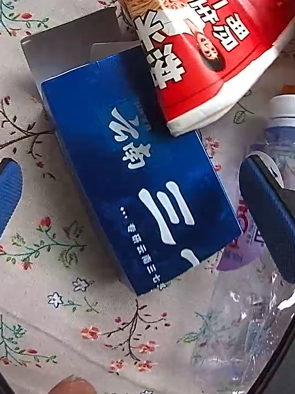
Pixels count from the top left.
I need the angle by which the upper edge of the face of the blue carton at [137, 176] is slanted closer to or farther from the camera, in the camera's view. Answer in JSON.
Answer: {"direction": "closer", "degrees": 2}
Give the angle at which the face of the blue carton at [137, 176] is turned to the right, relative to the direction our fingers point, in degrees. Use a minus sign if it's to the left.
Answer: 5
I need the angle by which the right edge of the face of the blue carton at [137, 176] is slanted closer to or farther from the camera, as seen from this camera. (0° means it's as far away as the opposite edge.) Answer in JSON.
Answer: {"direction": "farther", "degrees": 6}
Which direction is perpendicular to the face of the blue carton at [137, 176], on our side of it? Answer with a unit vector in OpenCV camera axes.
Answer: x=0.15, y=0.10, z=-0.98
